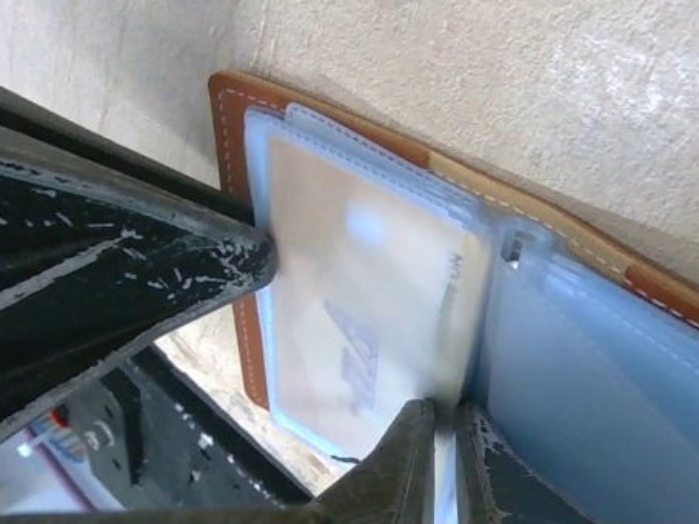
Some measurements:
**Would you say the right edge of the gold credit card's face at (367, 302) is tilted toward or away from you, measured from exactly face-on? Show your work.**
Normal (right, down, forward): x=-0.68, y=0.37, z=-0.64
Result: Toward me

